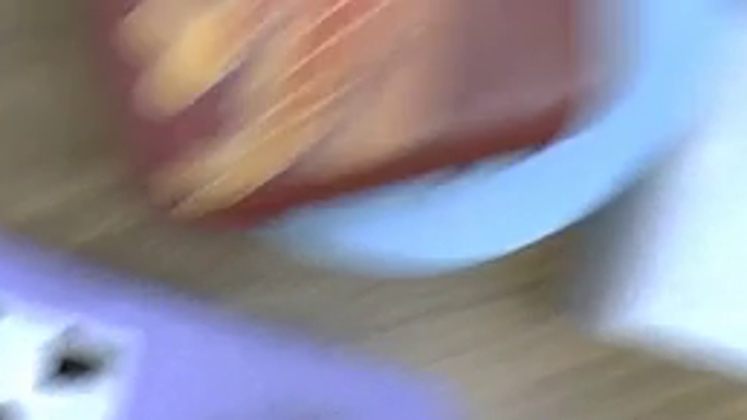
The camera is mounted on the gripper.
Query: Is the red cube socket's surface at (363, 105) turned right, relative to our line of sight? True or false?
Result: true
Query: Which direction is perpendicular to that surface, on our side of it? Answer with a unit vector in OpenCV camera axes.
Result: (0.31, 0.10, -0.94)
